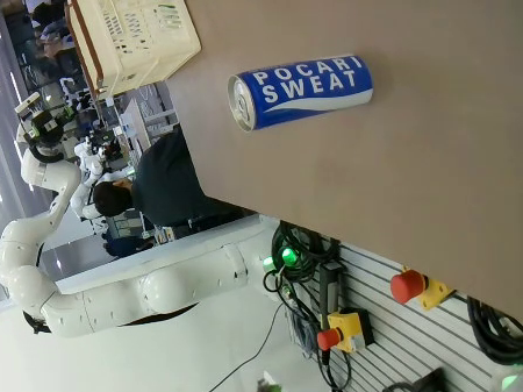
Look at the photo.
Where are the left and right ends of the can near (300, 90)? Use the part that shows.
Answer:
(230, 107) and (371, 77)
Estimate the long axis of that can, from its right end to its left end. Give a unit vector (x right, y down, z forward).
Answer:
(-0.89, 0.29, -0.34)
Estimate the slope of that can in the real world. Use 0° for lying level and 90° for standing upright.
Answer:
89 deg
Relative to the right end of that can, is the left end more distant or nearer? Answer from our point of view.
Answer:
nearer
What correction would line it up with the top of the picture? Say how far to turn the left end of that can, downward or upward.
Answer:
turn it up by 12 deg
